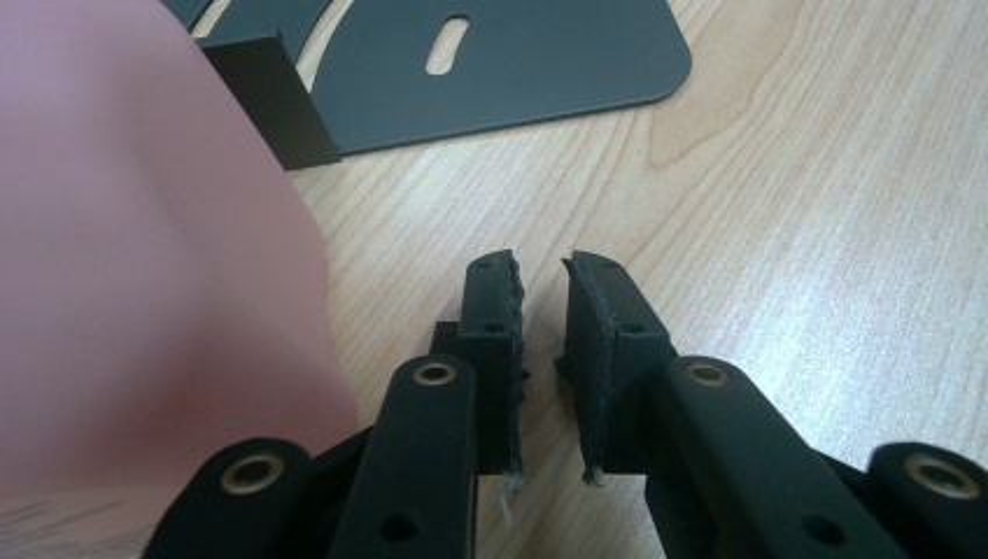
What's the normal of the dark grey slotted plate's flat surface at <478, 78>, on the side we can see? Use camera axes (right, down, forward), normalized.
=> (-0.07, -0.42, -0.90)
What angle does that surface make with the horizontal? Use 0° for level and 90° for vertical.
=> 1 degree
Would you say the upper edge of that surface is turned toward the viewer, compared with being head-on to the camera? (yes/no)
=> No
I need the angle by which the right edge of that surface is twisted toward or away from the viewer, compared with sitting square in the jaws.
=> Toward the viewer by 4 degrees
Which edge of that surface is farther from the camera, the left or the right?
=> The left edge
